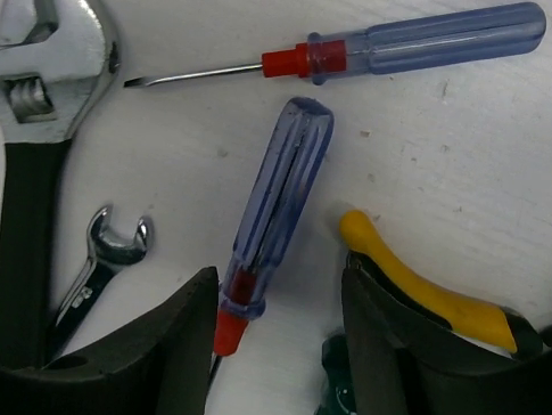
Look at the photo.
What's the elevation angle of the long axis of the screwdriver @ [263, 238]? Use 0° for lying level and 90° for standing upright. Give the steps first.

Ends: upper [314, 100]; lower [210, 383]
Axis, lower to upper (right, down, forward): x=0.33, y=-0.89, z=-0.32
Up: x=-0.10, y=0.34, z=-0.94
Result: 2 deg.

